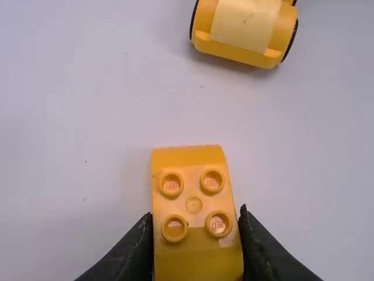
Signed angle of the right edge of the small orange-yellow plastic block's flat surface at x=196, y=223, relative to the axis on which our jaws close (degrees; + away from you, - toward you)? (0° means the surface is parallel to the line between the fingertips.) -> 3
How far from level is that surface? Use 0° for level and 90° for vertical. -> 3 deg
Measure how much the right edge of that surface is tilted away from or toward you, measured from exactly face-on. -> 4 deg away
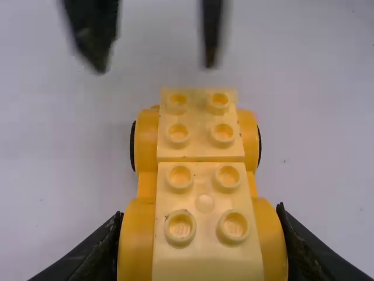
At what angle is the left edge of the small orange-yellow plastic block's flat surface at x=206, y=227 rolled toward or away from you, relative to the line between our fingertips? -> 2 deg toward
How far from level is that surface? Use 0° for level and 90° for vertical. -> 1 deg
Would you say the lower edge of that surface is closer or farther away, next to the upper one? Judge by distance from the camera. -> closer
